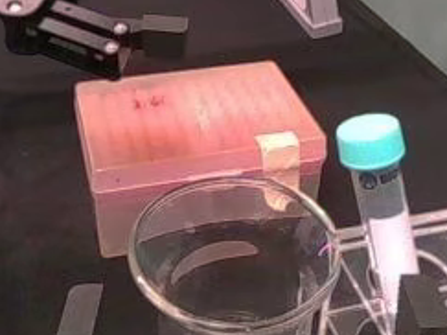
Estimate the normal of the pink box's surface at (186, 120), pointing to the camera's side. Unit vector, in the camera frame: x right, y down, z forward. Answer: (0.03, -0.76, -0.65)
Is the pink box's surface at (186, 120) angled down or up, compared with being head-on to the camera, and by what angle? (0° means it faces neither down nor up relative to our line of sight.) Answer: 53° up
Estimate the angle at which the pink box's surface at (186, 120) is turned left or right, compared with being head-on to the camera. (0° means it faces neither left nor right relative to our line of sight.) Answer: 0°
